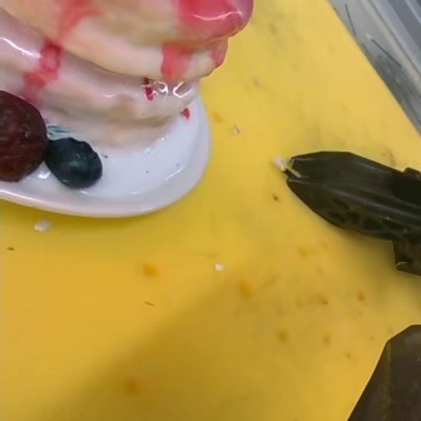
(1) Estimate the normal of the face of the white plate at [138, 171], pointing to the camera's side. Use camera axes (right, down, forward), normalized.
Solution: [0.59, -0.48, -0.65]
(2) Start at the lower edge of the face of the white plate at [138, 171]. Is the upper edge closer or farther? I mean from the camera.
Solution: farther
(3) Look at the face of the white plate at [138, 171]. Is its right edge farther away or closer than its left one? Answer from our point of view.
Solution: farther away
